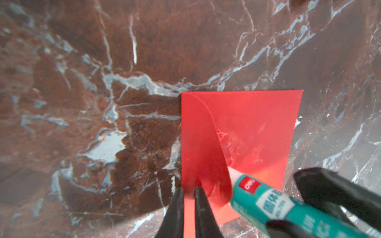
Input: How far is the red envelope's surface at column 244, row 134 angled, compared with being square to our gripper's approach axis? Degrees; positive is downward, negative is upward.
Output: -14
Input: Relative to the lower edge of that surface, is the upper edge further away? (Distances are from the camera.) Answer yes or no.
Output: no
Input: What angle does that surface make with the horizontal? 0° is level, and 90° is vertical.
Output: 2 degrees
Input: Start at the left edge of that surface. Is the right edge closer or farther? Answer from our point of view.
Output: farther
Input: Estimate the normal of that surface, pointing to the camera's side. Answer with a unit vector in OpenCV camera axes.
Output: [0.37, 0.21, -0.90]
